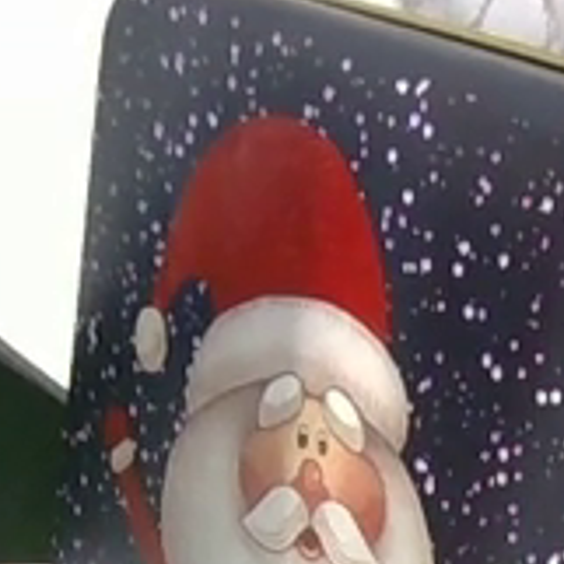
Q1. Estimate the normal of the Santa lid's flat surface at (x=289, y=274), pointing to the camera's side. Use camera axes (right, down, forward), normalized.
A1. (-0.85, -0.09, -0.52)

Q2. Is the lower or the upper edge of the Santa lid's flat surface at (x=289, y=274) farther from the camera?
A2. the upper edge

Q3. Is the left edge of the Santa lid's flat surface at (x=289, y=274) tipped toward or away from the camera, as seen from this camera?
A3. away from the camera

